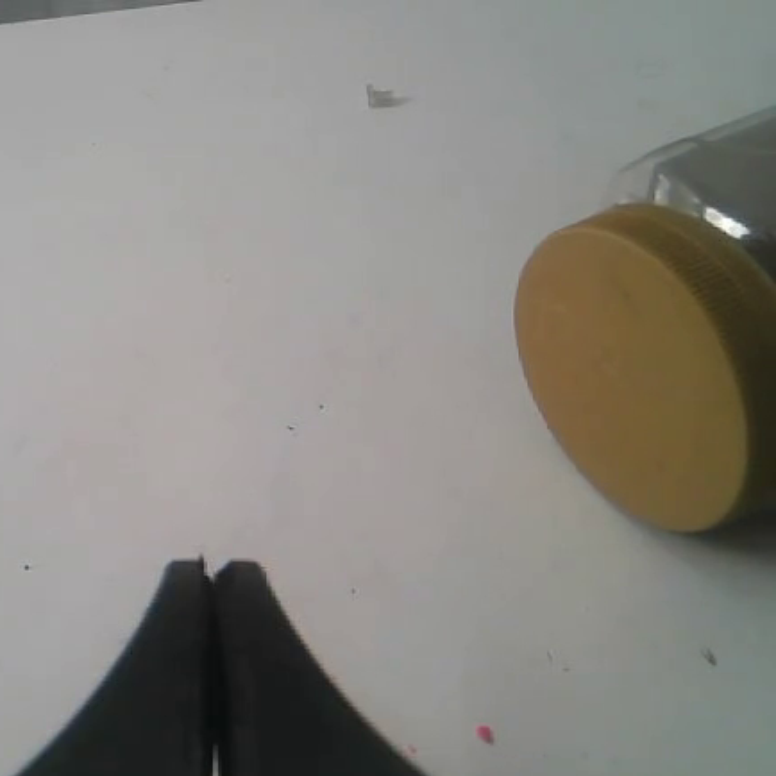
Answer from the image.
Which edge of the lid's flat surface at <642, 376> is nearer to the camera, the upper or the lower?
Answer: upper
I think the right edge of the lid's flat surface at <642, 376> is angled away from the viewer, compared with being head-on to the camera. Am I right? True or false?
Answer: false
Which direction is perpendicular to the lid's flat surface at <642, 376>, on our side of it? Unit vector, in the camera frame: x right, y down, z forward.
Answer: [-0.86, 0.30, -0.42]
